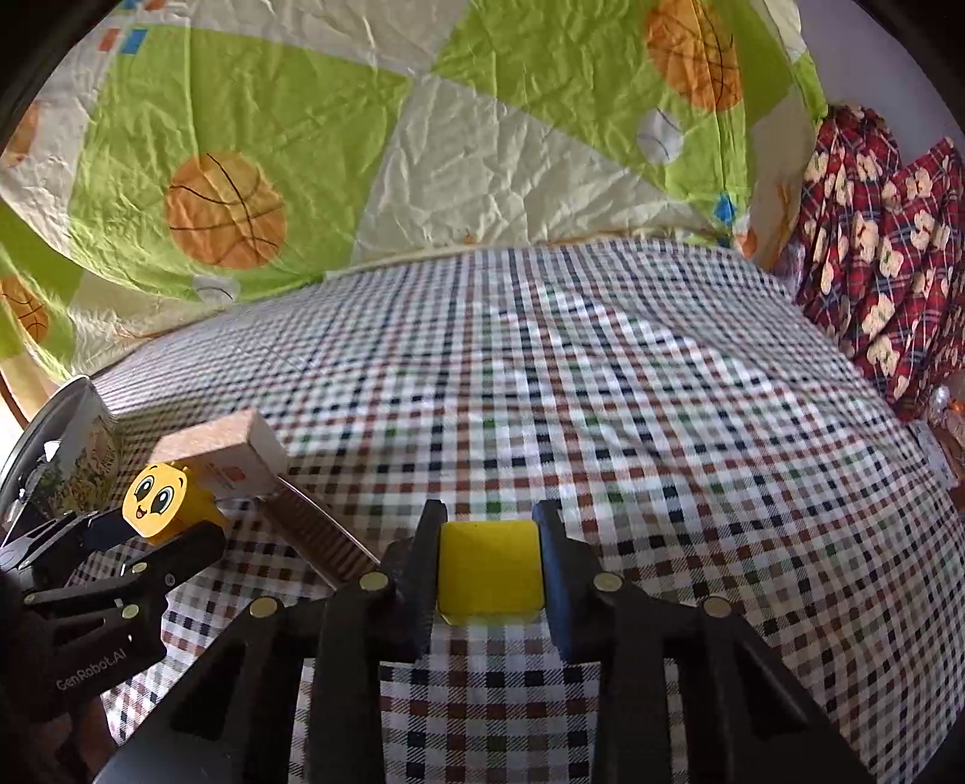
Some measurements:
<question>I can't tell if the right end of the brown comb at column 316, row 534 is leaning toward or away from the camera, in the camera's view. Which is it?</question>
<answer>Toward</answer>
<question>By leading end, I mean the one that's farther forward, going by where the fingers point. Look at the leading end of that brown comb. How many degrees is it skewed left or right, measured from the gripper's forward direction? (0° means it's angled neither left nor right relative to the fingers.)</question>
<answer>57° left</answer>
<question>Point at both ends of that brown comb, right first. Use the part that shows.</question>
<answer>column 367, row 580 and column 268, row 485</answer>
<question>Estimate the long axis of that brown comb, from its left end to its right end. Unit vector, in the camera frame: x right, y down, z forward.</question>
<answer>(0.81, 0.32, -0.49)</answer>
